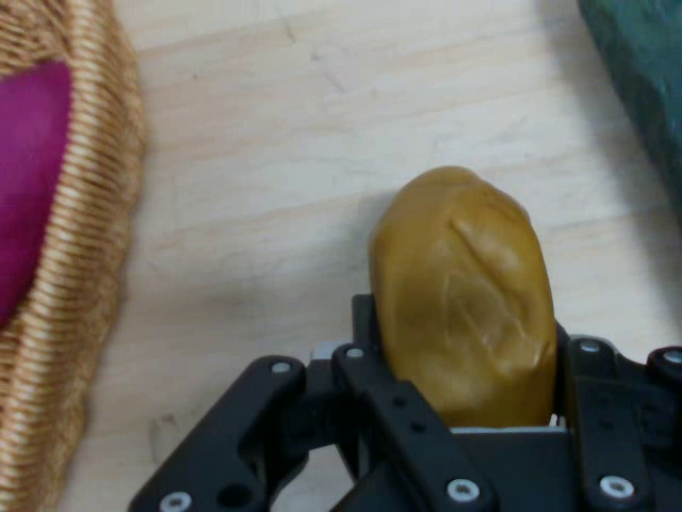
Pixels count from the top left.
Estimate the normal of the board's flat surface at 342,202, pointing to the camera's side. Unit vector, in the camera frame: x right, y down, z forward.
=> x=-0.17, y=-0.11, z=-0.98
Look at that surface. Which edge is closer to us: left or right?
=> the right edge
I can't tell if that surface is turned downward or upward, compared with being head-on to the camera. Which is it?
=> upward
